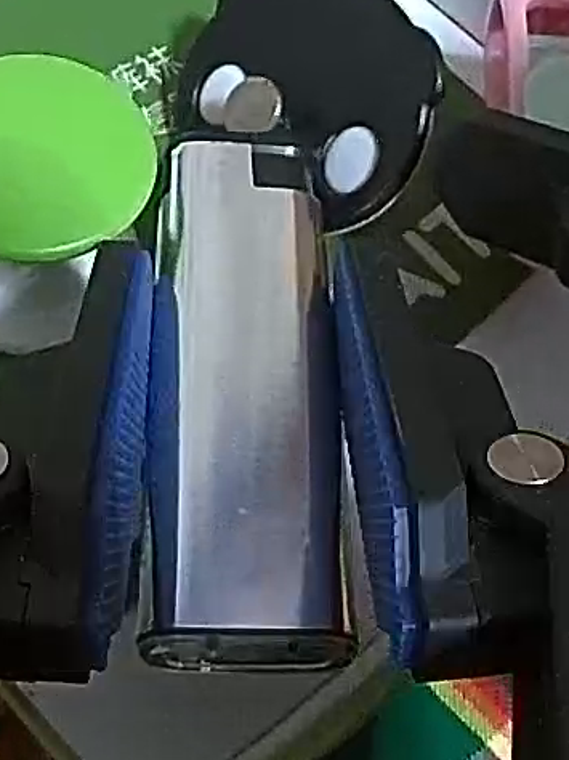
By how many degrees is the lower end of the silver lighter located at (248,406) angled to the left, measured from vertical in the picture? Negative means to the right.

0

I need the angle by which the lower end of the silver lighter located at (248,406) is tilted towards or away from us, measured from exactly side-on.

Towards by 27 deg

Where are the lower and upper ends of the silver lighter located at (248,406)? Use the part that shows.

(246,671) and (249,137)

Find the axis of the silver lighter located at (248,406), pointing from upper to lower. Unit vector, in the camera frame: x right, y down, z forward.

[0.02, 0.89, -0.45]

